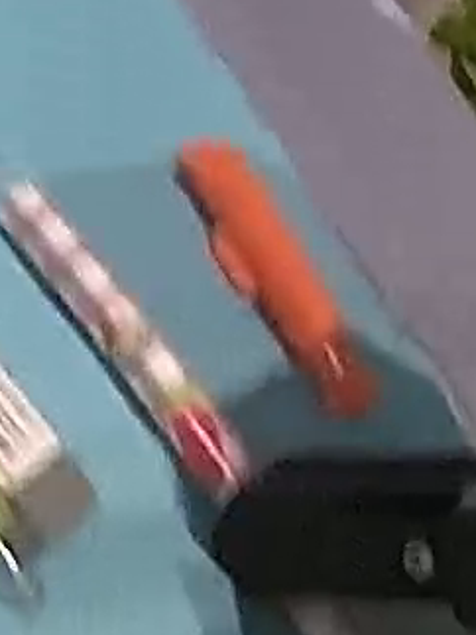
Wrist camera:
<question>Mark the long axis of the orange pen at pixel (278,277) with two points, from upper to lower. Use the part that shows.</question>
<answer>(190,142) and (358,417)</answer>
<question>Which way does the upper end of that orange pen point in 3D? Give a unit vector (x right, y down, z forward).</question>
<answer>[-0.50, -0.81, 0.30]</answer>
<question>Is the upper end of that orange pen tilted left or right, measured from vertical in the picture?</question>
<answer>left</answer>
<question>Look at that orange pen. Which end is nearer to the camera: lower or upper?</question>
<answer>the lower end</answer>
